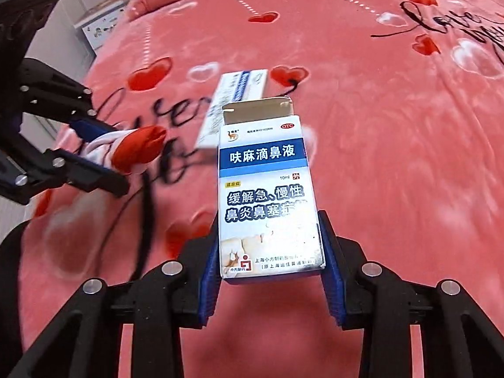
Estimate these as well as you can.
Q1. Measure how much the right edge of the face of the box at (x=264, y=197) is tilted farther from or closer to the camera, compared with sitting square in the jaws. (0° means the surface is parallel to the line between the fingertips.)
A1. Closer by 6°

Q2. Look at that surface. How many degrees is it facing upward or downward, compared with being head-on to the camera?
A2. Up by 23°

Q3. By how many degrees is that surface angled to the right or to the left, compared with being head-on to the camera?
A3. Left by 7°

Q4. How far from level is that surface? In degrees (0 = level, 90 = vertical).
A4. 9°

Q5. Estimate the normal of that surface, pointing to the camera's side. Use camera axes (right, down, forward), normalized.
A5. (-0.15, -0.41, -0.90)

